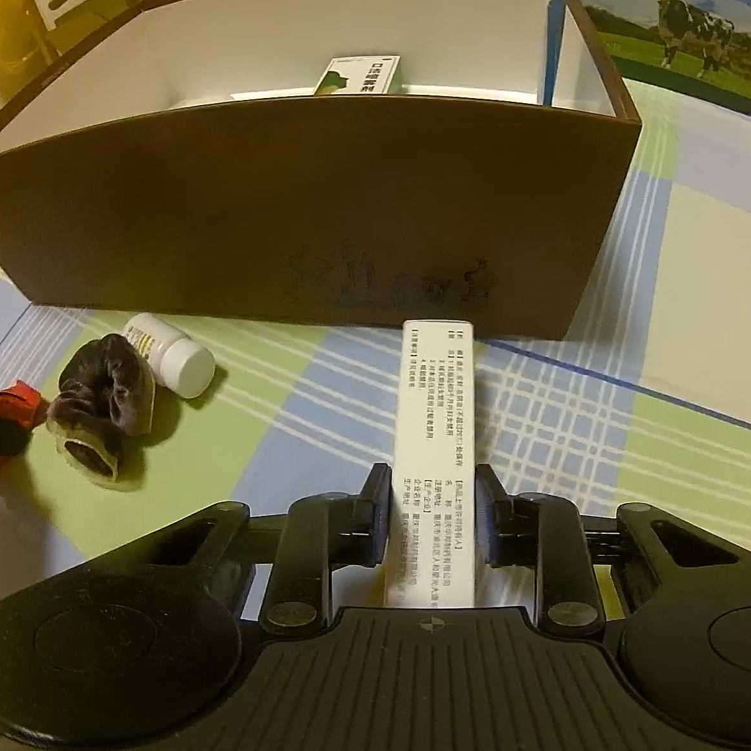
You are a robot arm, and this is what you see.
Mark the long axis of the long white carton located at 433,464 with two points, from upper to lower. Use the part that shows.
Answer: 436,320 and 429,608
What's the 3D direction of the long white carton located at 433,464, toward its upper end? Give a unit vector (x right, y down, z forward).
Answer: x=0.08, y=-0.86, z=0.50
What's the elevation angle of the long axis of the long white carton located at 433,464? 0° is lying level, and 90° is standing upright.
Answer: 1 deg
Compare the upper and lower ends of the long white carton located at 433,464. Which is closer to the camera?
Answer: Lower
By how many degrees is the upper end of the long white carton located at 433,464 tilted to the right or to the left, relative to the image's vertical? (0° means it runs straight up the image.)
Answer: Right by 1 deg
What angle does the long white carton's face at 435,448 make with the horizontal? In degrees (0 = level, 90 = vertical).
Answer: 2 deg
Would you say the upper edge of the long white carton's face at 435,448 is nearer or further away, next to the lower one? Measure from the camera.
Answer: Further away
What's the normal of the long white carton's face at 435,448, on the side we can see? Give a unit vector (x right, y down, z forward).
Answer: x=-0.10, y=-0.51, z=-0.85
